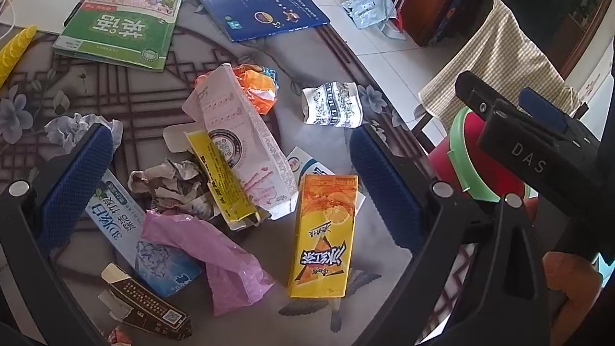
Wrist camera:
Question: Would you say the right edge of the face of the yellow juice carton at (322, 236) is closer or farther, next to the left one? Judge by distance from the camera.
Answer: farther

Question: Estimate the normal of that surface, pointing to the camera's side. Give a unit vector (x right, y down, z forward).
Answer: x=0.16, y=-0.13, z=-0.98

